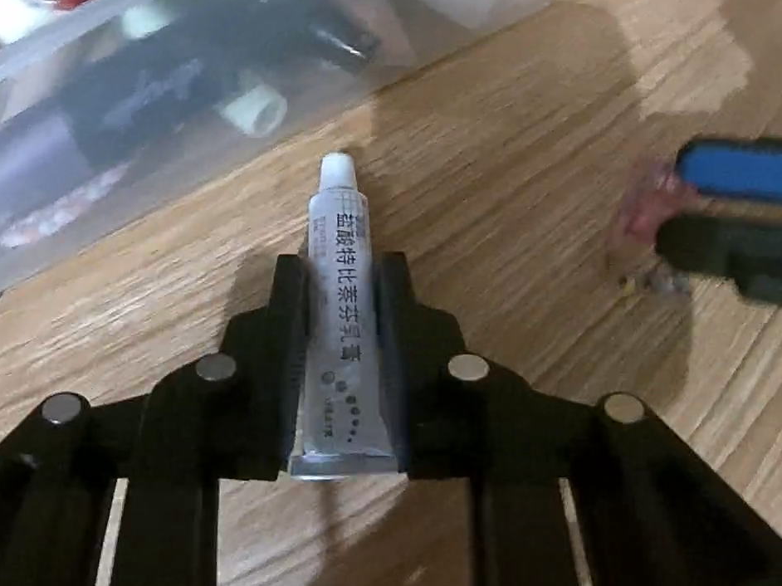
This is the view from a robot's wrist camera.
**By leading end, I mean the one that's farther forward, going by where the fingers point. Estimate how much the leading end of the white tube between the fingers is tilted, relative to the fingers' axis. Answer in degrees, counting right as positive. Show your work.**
Ends: upper column 338, row 153; lower column 346, row 477
Axis, lower to upper (right, down, forward): [-0.08, -0.88, 0.48]
Fingers: [-0.10, -0.53, 0.84]
Result: -1

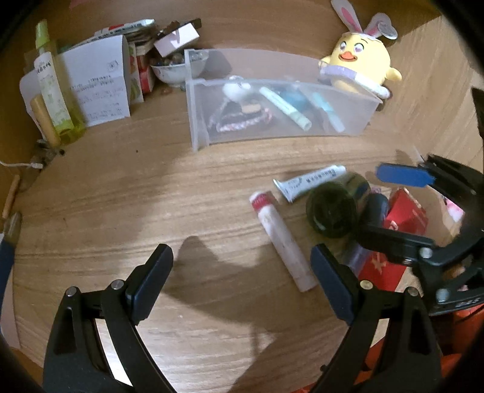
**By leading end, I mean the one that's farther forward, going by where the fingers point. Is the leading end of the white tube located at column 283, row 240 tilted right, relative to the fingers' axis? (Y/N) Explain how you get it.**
Ends: upper column 254, row 192; lower column 311, row 288
Axis, lower to upper (right, down, forward): [-0.41, -0.75, 0.51]
Fingers: [-0.01, -0.27, 0.96]
Result: N

